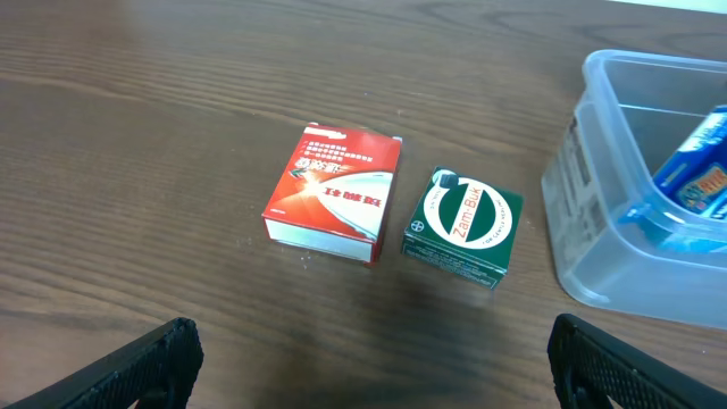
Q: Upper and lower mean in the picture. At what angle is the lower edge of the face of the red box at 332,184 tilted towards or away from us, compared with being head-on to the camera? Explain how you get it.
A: Normal (right, down, forward): (0.04, -0.58, -0.81)
Result: towards by 39°
